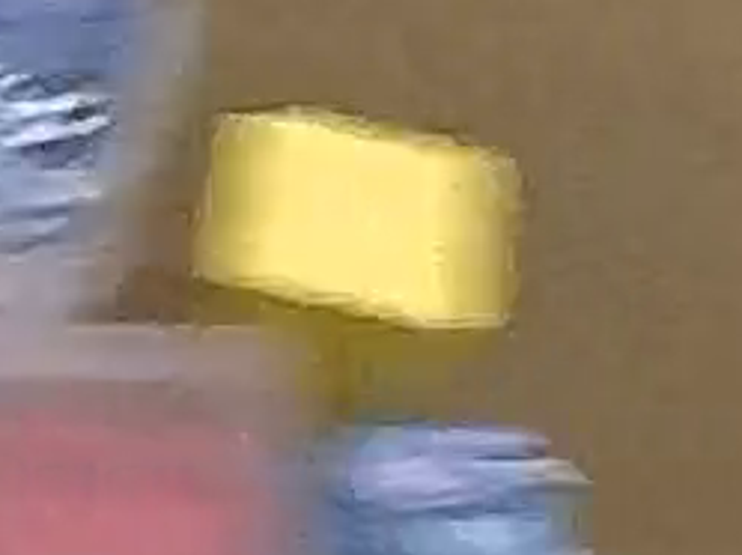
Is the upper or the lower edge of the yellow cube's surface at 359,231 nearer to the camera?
lower
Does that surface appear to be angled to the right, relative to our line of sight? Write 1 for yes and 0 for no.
1
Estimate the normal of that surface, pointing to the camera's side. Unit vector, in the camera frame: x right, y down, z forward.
(0.30, -0.59, -0.75)
